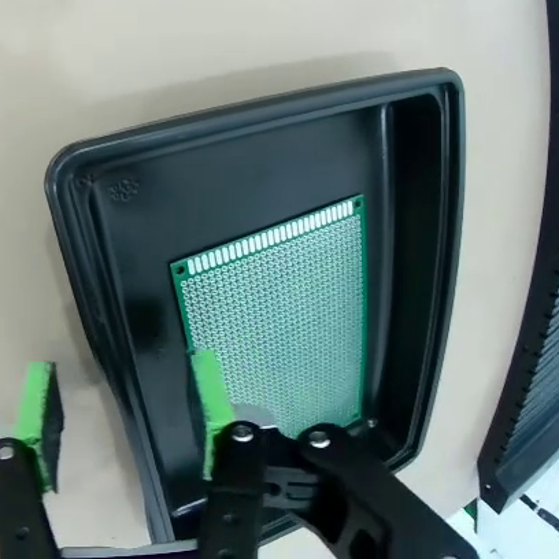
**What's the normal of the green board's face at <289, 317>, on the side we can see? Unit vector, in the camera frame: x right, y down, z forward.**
x=0.52, y=0.40, z=-0.75

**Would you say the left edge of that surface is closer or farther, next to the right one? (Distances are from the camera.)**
Closer.

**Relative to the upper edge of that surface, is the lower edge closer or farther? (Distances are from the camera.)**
Farther.

